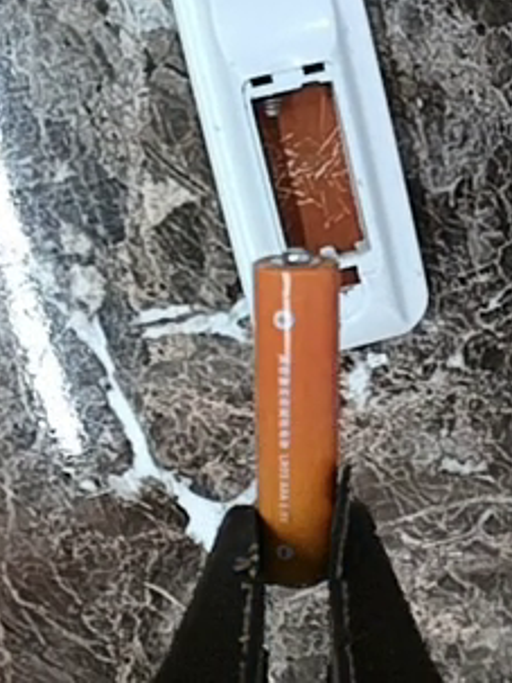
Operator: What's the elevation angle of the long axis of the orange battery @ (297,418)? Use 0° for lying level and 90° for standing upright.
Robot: 6°
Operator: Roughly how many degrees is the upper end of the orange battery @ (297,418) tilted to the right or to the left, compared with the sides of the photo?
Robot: 0°
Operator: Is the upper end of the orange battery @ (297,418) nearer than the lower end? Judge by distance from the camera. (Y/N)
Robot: Y
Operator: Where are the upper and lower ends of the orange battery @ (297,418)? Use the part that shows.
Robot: (295,251) and (298,585)
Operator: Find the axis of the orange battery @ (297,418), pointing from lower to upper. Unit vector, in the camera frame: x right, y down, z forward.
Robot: [-0.01, -0.97, -0.25]
